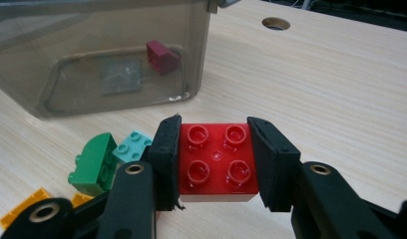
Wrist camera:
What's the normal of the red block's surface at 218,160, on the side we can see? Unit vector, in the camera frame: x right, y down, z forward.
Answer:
(0.02, -0.45, -0.89)
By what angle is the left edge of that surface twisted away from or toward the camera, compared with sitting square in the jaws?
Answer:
1° away from the camera
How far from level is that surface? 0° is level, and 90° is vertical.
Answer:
13°
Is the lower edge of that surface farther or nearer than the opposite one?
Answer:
Nearer
